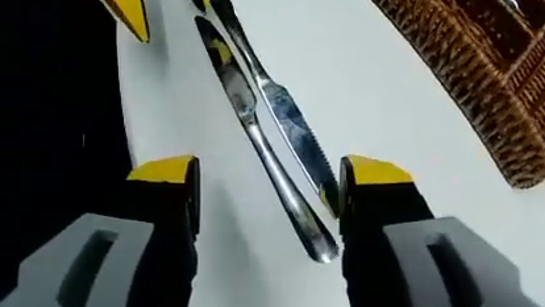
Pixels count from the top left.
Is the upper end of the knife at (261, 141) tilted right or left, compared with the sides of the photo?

Left.

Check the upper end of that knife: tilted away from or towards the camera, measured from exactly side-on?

Away.

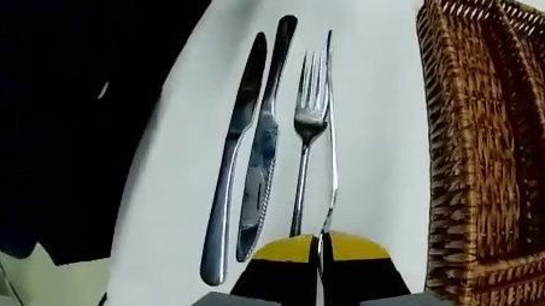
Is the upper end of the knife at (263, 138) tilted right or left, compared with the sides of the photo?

Right.

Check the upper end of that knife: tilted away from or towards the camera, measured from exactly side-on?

Away.

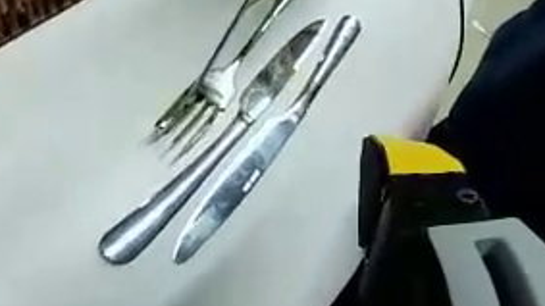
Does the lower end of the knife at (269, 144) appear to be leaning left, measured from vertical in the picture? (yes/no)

Yes.

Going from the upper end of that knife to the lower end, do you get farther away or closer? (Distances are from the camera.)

Closer.

